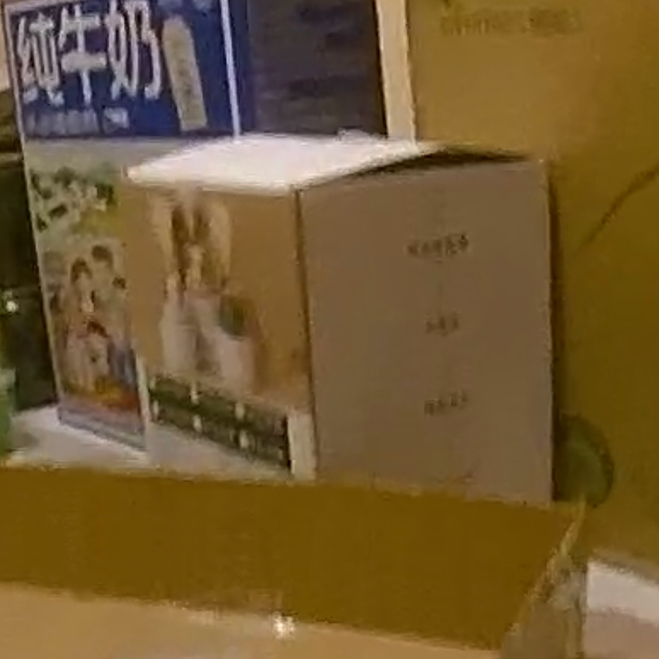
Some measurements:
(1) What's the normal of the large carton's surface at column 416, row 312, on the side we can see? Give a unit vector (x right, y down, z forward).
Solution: x=0.61, y=0.13, z=-0.78
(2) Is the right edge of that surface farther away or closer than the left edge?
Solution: farther away
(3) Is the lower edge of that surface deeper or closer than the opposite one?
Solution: deeper
